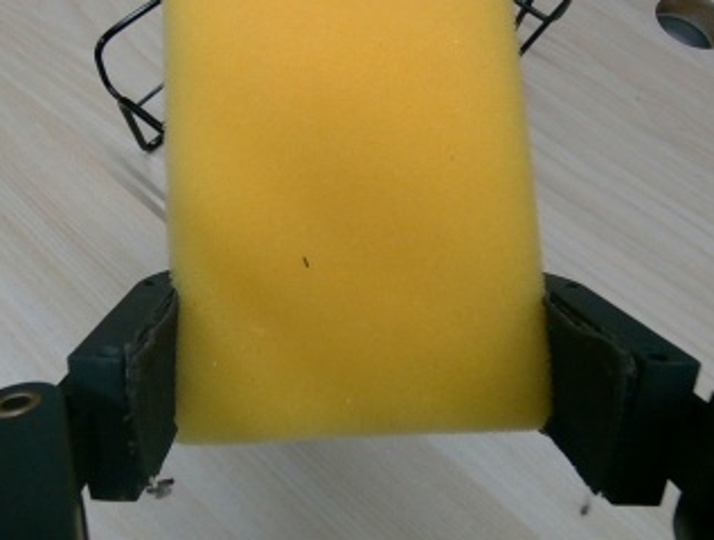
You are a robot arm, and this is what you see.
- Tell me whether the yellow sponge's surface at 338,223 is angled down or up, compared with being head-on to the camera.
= up
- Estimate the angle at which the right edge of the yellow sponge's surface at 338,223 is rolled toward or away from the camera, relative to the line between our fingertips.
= toward the camera by 1°
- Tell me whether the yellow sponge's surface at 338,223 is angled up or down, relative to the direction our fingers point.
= up
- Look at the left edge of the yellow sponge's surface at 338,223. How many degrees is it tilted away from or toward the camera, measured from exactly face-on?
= toward the camera by 3°
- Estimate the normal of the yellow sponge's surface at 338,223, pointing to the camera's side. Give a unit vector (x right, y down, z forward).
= [0.09, -0.07, -0.99]
